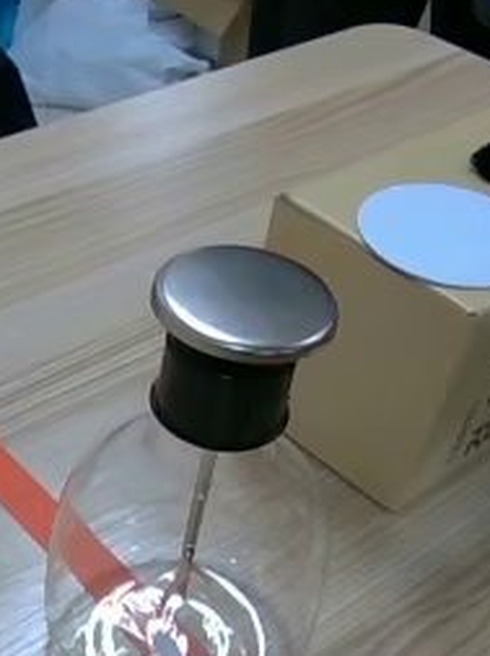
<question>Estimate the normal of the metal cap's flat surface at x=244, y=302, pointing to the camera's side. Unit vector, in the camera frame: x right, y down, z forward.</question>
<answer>[0.20, -0.77, -0.60]</answer>
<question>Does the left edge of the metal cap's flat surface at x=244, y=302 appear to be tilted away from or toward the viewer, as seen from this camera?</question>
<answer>toward the viewer</answer>
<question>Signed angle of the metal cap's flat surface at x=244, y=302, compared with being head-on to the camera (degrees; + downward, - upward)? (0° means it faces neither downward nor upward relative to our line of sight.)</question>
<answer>-54</answer>
